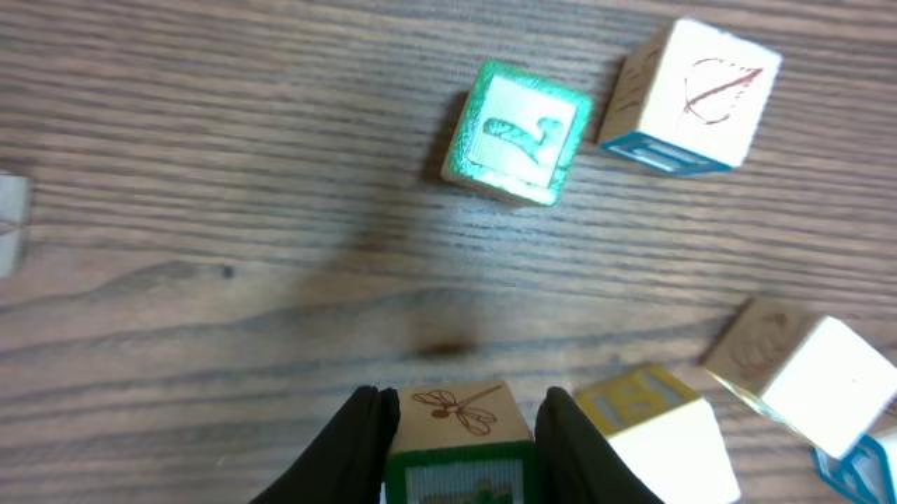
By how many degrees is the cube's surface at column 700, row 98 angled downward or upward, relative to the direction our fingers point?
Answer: 20° up.
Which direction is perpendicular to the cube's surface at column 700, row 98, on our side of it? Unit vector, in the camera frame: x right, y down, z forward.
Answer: [0.02, 0.10, -0.99]
